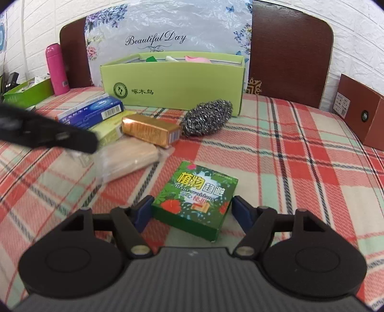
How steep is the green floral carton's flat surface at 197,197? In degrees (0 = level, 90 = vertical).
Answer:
2 degrees
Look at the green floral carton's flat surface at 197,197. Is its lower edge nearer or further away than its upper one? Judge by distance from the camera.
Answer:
Nearer
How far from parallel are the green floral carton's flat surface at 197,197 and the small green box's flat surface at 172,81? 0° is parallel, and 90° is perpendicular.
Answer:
90 degrees
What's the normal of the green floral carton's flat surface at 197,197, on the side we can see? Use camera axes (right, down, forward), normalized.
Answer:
(0.00, -0.74, -0.67)
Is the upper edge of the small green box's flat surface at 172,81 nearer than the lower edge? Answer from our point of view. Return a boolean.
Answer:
True
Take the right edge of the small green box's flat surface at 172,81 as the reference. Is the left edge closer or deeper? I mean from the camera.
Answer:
Deeper
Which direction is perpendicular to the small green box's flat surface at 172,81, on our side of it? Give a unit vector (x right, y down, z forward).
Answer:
(-0.27, 0.64, -0.72)
